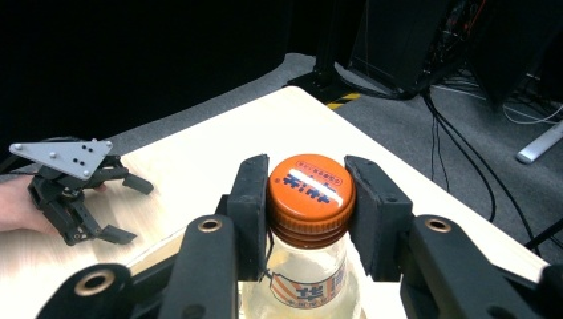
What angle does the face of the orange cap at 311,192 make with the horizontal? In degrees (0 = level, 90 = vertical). 1 degree
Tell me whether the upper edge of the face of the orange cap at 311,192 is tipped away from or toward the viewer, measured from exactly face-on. Away from the viewer
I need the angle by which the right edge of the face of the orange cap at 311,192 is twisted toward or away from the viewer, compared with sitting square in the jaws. Away from the viewer by 1 degree
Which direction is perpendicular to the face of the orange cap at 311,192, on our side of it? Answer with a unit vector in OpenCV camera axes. x=0.02, y=-0.68, z=-0.73
